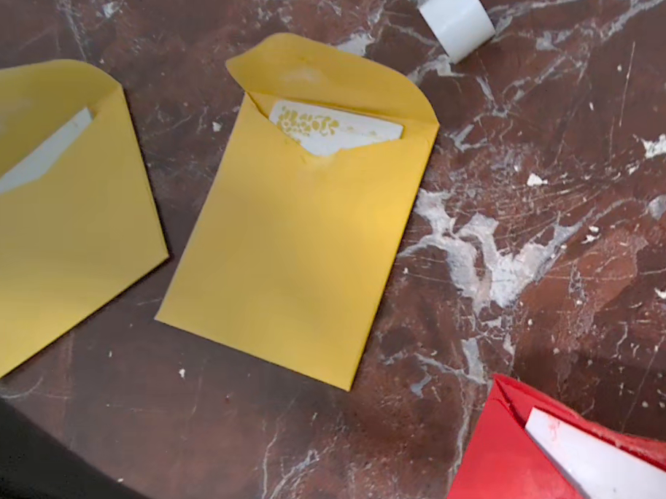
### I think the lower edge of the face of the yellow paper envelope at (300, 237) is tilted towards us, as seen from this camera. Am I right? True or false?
True

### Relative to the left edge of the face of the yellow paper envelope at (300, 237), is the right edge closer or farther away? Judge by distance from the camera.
Closer

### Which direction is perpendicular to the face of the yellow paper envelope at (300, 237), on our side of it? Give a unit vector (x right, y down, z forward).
(-0.63, -0.29, -0.72)

